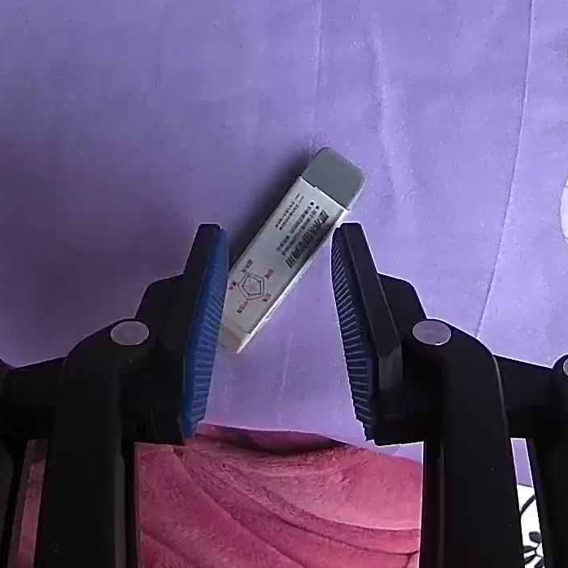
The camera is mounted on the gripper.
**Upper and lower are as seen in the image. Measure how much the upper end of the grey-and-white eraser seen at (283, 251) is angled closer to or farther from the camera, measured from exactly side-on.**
Closer to the camera by 14°

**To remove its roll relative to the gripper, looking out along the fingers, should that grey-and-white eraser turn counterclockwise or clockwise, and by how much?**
Turn it counterclockwise by 34°

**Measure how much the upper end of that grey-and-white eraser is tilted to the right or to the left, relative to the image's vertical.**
To the right by 34°

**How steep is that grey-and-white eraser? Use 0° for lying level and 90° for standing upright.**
1°

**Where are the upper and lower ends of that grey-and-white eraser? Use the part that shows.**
(345, 157) and (218, 343)

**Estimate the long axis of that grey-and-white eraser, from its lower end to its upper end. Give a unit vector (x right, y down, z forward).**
[0.54, -0.79, -0.27]

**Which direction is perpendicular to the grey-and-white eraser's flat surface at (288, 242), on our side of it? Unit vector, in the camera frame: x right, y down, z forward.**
[-0.24, 0.16, -0.96]

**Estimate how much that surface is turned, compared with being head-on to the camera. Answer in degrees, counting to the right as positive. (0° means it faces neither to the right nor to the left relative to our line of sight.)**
-14

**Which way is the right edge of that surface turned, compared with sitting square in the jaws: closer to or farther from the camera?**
Closer to the camera

